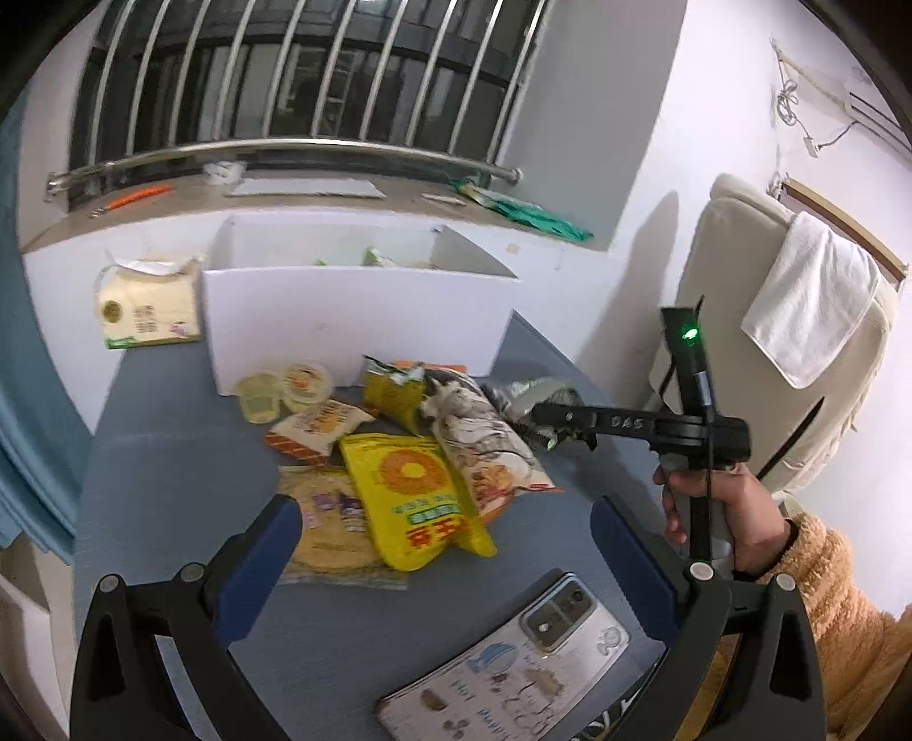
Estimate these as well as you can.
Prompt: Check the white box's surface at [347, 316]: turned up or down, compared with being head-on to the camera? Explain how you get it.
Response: Normal (right, down, forward): x=0.39, y=0.62, z=-0.68
Result: down

